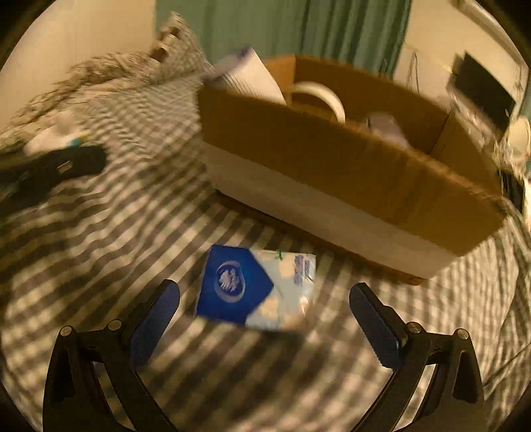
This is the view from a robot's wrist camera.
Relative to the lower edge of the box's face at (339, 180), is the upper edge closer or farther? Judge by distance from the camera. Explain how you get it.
Normal (right, down, forward): x=-0.46, y=0.69, z=-0.55
Result: Closer.
